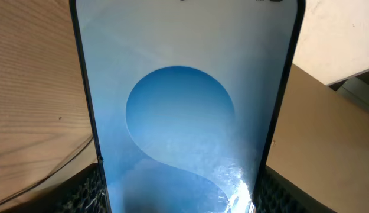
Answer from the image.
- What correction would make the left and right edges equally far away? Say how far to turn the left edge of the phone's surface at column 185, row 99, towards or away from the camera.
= turn it 2° towards the camera
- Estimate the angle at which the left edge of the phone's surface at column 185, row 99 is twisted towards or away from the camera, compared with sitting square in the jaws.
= 3° away from the camera
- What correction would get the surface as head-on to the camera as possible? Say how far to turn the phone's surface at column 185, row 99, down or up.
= turn it 18° up
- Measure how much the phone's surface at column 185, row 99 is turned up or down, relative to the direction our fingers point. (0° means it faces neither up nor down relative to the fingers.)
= 6° up
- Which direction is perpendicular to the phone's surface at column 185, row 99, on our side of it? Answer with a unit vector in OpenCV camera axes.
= x=-0.03, y=0.34, z=-0.94
